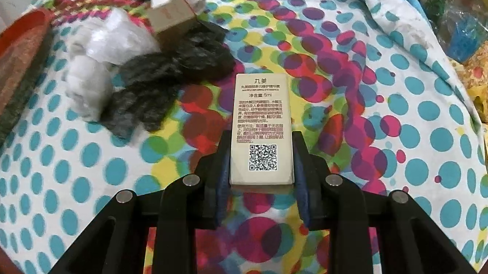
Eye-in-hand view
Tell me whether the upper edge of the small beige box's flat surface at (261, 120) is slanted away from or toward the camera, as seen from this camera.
Away from the camera
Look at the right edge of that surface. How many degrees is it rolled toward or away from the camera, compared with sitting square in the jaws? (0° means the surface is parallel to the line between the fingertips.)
2 deg toward the camera
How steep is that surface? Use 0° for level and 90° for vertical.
3 deg
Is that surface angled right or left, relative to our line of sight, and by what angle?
2 deg left
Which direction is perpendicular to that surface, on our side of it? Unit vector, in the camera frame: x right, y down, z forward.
[-0.11, -0.38, -0.92]
